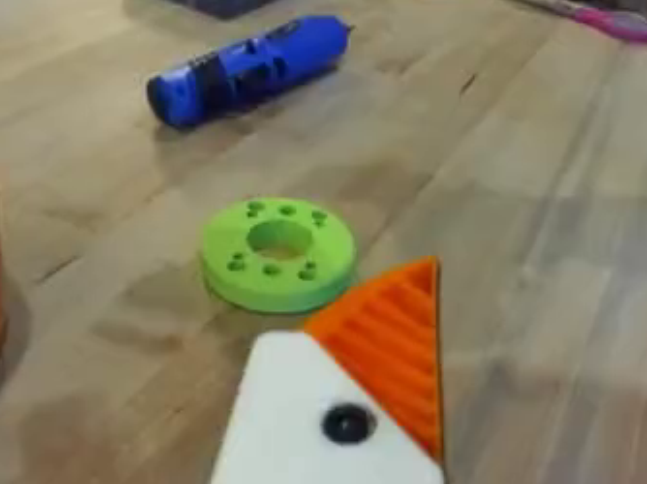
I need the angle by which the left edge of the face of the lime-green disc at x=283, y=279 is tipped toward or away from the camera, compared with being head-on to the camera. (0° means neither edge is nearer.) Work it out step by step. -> Normal (right, down, forward): x=0.08, y=-0.77, z=-0.63
Result: Toward the camera by 3 degrees.
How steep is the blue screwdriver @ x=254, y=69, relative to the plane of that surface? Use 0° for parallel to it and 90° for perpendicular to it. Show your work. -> Ends: right x=349, y=27; left x=155, y=113
Axis, left to right (right, down, forward): x=0.65, y=-0.48, z=0.59
Other normal: x=0.08, y=-0.77, z=-0.63
Result: 3 degrees.
